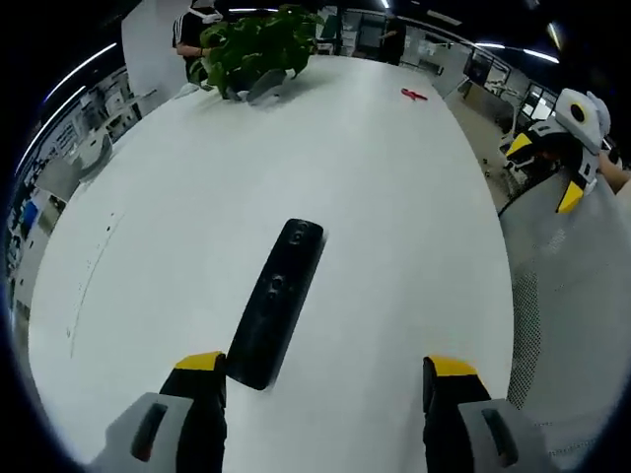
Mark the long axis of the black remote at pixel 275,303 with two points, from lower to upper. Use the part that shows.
248,386 and 306,220
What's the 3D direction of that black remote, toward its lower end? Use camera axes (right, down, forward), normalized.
(-0.28, 0.81, -0.52)
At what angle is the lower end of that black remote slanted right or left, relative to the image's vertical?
19° left.
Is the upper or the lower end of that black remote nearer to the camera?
The lower end.
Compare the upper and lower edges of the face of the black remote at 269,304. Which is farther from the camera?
The upper edge.
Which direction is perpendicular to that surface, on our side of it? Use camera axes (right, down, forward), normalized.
(0.03, -0.54, -0.84)
